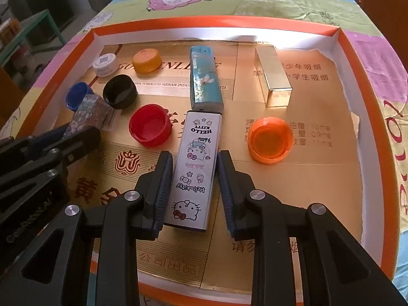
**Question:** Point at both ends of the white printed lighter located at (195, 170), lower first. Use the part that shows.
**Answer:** (185, 228) and (205, 111)

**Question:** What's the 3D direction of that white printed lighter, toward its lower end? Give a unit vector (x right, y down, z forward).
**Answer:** x=-0.14, y=0.91, z=-0.39

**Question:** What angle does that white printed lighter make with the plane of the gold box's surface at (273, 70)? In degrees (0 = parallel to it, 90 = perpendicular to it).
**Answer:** 4 degrees

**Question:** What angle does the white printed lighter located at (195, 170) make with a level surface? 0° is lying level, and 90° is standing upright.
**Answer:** 2 degrees

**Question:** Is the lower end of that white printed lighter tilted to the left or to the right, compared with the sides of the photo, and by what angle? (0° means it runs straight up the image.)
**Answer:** 10 degrees left

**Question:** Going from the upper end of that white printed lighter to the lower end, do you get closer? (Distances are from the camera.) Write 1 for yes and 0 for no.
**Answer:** 1

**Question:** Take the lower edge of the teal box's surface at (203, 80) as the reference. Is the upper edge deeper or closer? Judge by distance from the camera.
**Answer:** deeper

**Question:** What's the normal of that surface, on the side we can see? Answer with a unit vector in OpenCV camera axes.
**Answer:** x=-0.05, y=-0.49, z=-0.87

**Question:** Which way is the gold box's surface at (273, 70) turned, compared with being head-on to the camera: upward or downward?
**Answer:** up

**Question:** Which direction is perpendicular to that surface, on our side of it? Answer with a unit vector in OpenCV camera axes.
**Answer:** x=-0.18, y=-0.48, z=-0.86

